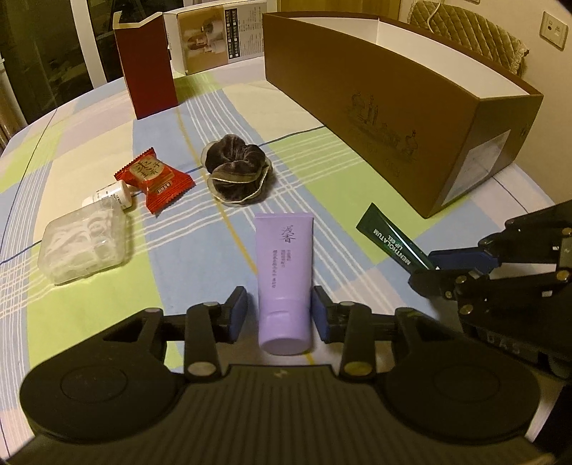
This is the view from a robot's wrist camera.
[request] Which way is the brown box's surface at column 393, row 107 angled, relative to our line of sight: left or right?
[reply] left
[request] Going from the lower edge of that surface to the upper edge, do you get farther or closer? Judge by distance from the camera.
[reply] closer
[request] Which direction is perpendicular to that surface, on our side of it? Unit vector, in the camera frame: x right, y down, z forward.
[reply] x=-0.89, y=0.39, z=-0.25
